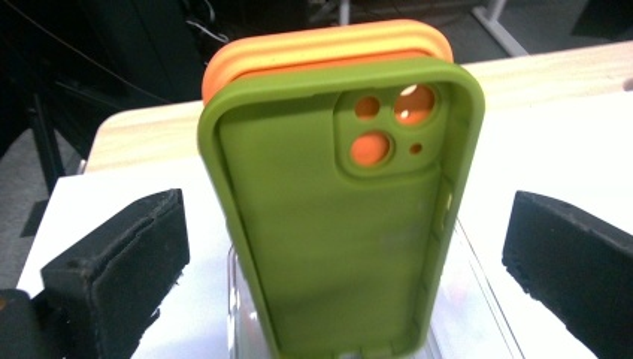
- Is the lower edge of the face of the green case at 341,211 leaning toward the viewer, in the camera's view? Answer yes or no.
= no
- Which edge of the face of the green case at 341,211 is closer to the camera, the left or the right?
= the left edge
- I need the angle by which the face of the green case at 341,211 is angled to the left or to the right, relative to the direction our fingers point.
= 7° to the right
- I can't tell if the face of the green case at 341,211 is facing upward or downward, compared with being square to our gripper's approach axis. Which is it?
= downward
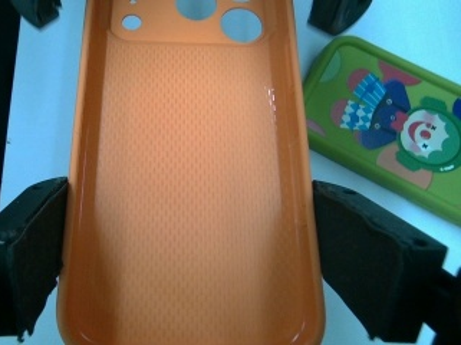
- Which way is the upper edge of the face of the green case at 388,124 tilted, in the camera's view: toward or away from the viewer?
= away from the viewer
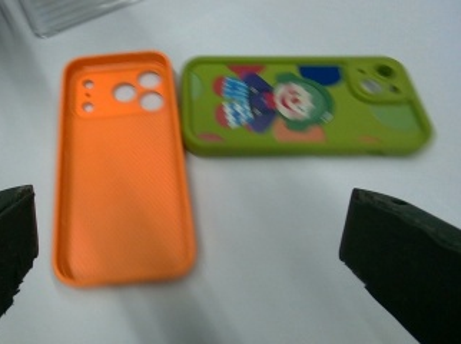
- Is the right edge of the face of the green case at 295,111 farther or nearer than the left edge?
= farther
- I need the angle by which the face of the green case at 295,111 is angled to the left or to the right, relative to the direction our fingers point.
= 4° to the left
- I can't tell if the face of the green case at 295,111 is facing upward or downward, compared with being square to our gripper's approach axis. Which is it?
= upward
